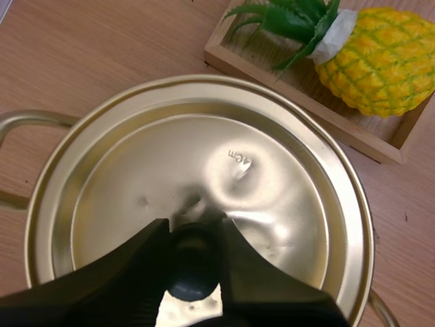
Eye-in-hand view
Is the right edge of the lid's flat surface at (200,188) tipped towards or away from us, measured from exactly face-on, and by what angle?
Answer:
5 degrees towards
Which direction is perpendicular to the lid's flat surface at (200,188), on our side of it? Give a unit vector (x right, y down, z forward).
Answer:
[-0.03, 0.04, -1.00]
